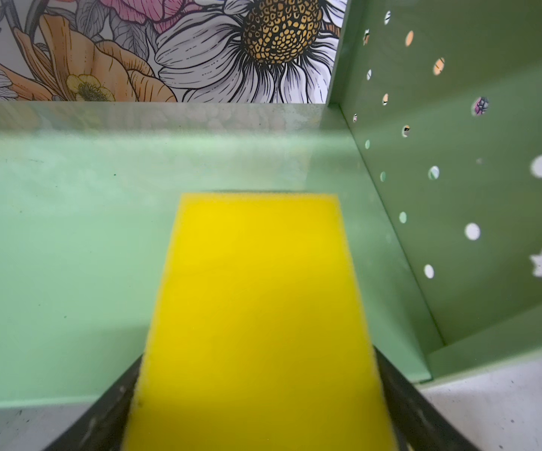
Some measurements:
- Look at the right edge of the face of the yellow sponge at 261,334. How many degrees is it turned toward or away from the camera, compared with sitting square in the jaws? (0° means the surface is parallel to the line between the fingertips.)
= Away by 2°.
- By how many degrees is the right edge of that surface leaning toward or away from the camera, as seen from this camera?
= Away by 2°.
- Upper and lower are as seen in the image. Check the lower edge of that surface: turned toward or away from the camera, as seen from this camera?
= Toward.
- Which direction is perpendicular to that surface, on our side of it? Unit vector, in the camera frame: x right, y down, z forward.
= [0.06, -0.61, -0.79]
